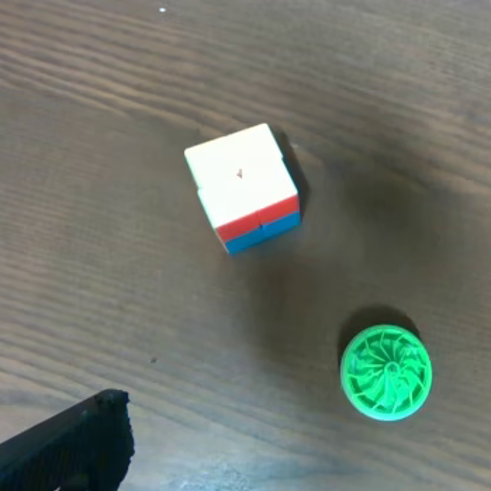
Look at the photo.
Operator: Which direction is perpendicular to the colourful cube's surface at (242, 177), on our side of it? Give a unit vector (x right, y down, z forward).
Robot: (-0.09, -0.29, -0.95)
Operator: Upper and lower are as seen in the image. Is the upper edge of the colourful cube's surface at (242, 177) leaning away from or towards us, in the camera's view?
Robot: away from us
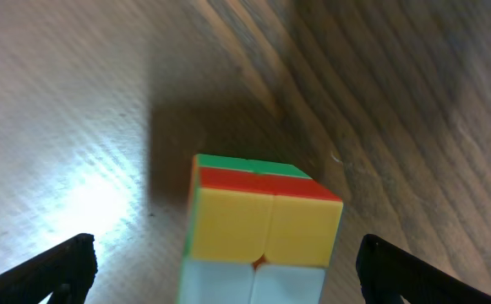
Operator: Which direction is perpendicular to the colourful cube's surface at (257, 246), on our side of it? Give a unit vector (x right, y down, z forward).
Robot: (0.17, 0.18, -0.97)
